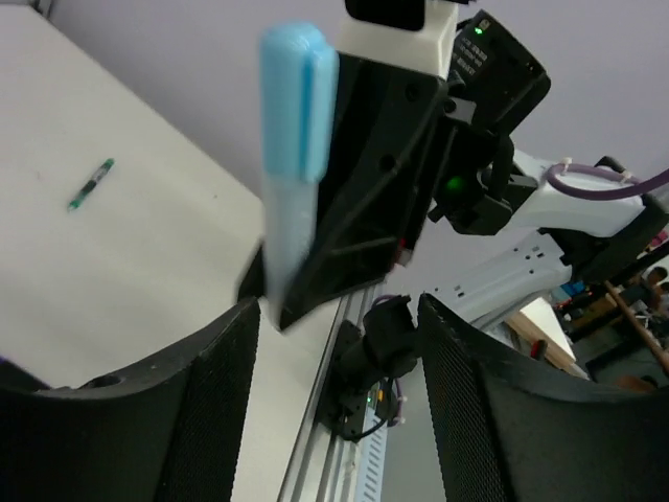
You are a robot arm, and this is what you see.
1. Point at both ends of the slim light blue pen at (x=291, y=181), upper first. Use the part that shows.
(x=309, y=23) and (x=276, y=323)
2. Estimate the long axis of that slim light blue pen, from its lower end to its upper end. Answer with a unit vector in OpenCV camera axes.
(0.16, -0.71, -0.69)
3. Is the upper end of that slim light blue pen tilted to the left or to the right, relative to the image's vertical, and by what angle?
6 deg right
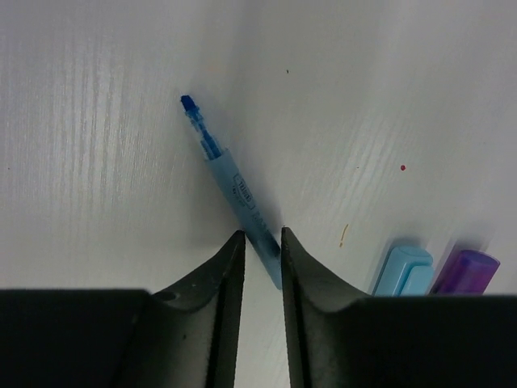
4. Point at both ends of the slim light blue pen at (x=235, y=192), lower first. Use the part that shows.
(x=286, y=285) and (x=184, y=95)
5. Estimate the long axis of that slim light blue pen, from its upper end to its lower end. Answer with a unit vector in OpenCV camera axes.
(0.42, 0.83, 0.37)
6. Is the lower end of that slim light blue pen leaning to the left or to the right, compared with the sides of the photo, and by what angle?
28 deg right
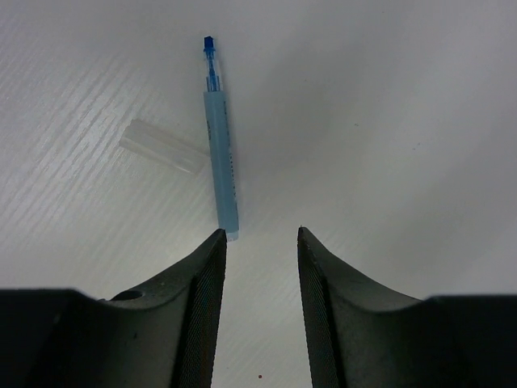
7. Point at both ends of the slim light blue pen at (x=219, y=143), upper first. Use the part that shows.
(x=208, y=36) and (x=230, y=240)
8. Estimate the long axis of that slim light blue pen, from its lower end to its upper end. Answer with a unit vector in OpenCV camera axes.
(-0.08, -0.96, -0.26)
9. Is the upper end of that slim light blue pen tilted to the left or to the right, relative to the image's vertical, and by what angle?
6 deg left
